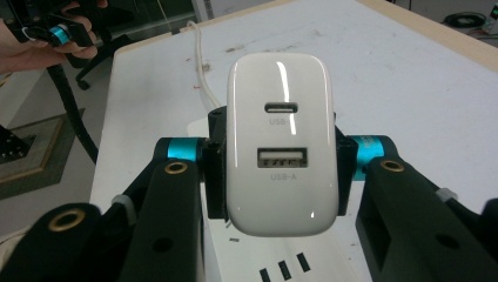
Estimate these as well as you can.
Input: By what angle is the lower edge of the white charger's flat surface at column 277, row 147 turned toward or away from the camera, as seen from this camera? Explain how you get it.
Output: Normal (right, down, forward): (0.01, -0.09, -1.00)
Result: 4° toward the camera
